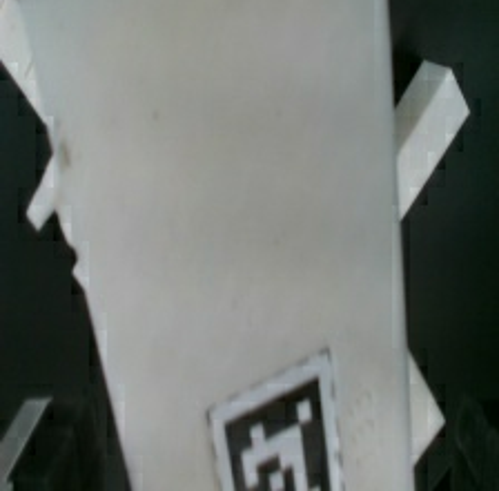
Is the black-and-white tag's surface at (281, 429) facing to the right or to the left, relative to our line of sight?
Right
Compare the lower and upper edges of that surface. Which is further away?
Lower
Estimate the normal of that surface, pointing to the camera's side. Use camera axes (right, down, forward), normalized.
[0.10, 0.31, -0.95]
